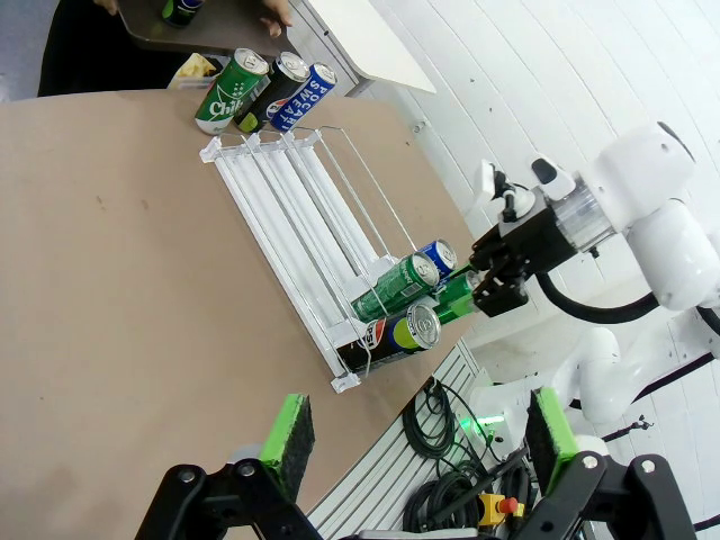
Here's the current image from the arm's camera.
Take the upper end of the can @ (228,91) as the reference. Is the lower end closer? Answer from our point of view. No.
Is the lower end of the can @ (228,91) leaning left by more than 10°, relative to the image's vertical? Yes.
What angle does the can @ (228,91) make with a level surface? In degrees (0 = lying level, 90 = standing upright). 86°.
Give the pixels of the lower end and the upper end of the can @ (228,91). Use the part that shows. (203,131) and (255,53)
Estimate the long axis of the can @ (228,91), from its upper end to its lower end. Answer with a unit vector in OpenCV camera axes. (-0.64, 0.43, 0.63)
